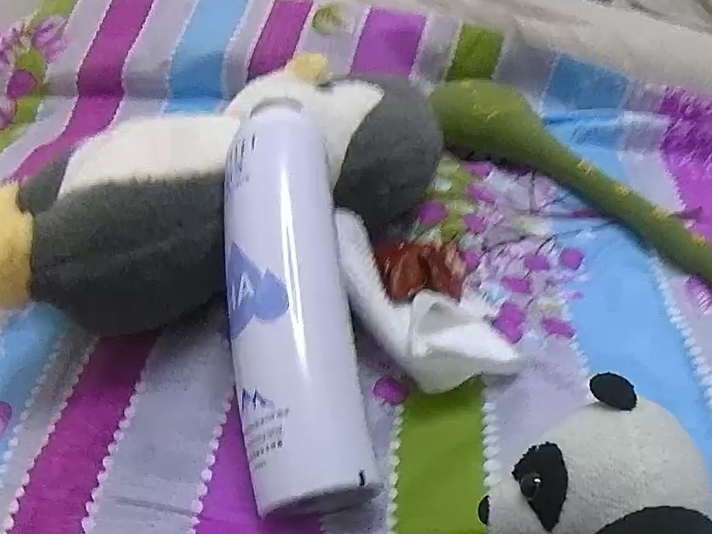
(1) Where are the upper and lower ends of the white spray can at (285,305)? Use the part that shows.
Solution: (275,96) and (322,513)
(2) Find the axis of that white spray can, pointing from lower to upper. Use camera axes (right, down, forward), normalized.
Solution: (-0.16, -0.85, 0.49)
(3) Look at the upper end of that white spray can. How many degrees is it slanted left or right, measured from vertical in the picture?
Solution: left by 7 degrees
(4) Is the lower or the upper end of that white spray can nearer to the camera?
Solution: lower
